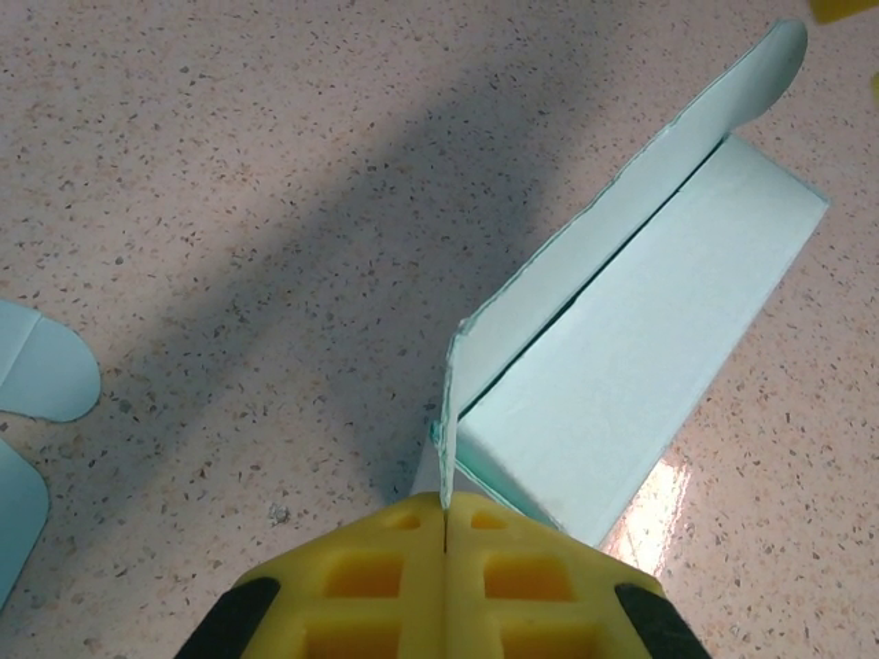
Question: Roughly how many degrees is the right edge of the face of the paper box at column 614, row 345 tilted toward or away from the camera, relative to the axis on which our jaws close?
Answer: away from the camera by 13 degrees

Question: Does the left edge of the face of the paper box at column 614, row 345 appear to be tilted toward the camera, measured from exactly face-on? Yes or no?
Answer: yes

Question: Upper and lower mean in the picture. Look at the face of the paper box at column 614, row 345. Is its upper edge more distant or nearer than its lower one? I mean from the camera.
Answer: more distant

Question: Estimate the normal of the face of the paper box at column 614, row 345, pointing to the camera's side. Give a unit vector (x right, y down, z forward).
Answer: x=0.21, y=-0.39, z=-0.90

